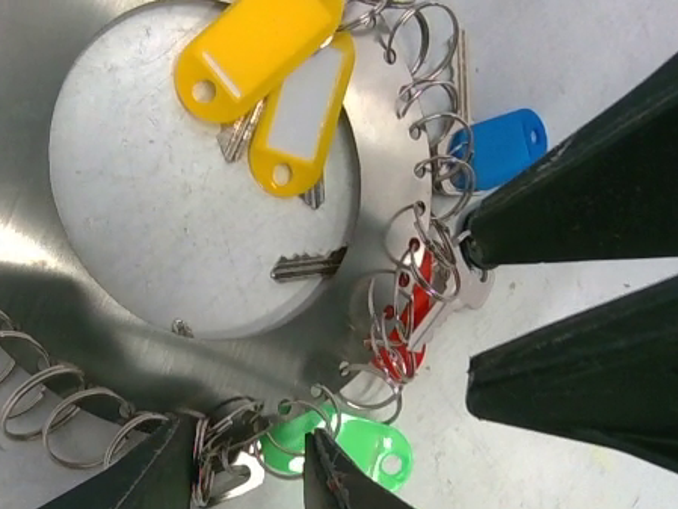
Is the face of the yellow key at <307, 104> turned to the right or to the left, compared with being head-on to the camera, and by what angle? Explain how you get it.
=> Normal (right, down, forward): [0.58, 0.10, -0.81]
Result: 33° to the right
